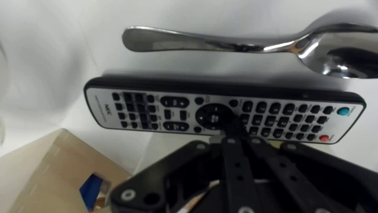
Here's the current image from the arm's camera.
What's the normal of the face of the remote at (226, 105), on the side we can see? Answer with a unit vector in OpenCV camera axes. (-0.08, 0.67, -0.74)
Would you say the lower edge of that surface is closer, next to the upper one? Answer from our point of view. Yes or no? No.
